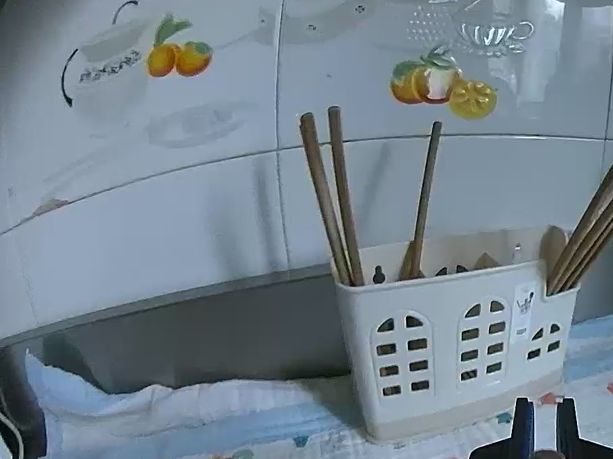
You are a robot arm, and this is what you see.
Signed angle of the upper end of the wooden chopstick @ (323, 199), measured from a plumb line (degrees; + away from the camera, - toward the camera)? -6
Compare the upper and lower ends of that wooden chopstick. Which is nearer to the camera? upper
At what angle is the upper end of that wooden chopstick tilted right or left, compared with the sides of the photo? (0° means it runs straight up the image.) left by 14°
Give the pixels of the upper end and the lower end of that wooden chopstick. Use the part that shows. (305, 113) and (348, 285)
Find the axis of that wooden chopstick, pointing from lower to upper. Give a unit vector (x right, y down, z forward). (-0.30, -0.88, -0.36)
